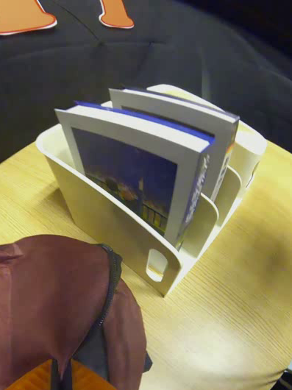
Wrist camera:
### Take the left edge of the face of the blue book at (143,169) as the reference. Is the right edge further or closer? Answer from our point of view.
Closer.

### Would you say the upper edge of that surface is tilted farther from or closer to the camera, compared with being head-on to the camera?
Closer.

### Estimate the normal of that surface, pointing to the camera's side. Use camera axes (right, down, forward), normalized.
(-0.61, 0.54, -0.57)

